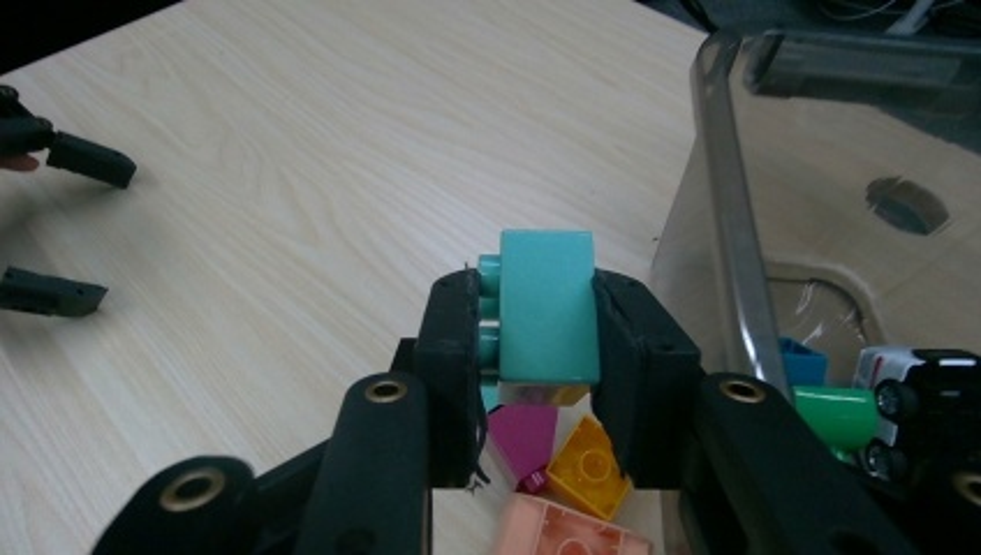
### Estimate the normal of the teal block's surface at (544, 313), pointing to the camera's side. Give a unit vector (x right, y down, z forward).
(0.01, -0.48, -0.88)

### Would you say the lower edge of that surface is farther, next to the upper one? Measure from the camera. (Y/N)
N

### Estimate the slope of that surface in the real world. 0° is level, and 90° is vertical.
4 degrees.

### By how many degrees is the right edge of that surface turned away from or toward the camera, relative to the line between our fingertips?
0 degrees.

